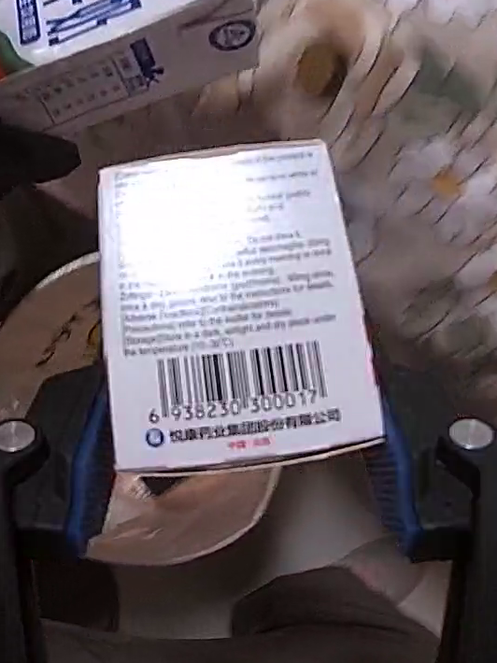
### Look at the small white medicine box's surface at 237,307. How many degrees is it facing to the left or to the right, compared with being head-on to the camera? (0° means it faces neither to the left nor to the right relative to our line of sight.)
1° left

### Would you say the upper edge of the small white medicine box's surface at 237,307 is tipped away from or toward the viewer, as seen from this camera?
Away

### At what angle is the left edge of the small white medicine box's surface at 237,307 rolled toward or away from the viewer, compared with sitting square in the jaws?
1° away

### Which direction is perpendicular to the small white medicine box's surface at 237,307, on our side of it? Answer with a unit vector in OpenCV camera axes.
(0.00, -0.20, -0.98)

